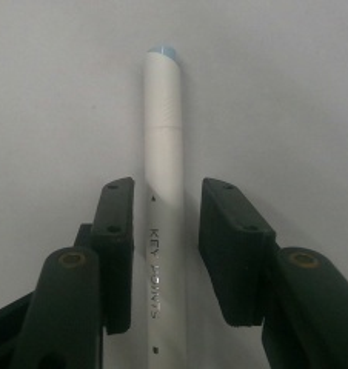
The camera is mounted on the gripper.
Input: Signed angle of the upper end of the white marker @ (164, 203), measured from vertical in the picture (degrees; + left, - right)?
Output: 2
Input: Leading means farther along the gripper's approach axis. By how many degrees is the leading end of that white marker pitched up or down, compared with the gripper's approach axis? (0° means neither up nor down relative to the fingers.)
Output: 67 degrees up
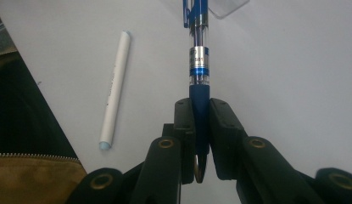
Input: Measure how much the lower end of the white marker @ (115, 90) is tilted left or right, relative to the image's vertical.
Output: 11 degrees left
